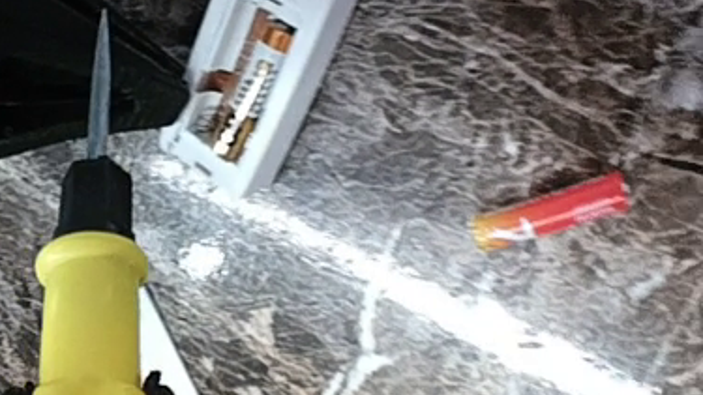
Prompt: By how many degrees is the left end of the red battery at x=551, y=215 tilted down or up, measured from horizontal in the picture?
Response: down by 17°

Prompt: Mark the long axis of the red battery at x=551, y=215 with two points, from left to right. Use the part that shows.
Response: x=474, y=237 and x=627, y=189

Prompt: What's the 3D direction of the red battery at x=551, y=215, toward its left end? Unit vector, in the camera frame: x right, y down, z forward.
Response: x=-0.89, y=0.25, z=0.37

